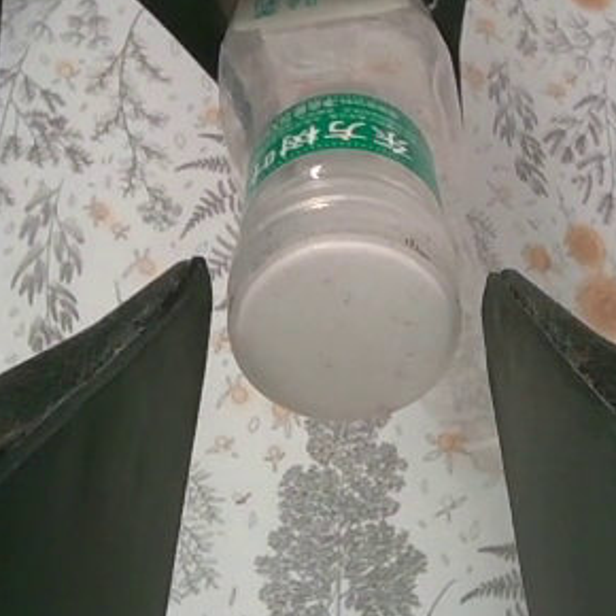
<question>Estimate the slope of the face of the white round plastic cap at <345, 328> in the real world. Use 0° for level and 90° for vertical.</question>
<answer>53°</answer>
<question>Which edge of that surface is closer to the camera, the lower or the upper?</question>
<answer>the upper edge</answer>
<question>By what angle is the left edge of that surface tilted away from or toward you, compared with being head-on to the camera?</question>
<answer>toward me by 2°</answer>
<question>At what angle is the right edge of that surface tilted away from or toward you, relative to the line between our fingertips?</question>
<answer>away from me by 3°</answer>
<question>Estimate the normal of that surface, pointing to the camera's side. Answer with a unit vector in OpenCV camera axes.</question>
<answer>x=0.00, y=0.58, z=-0.82</answer>
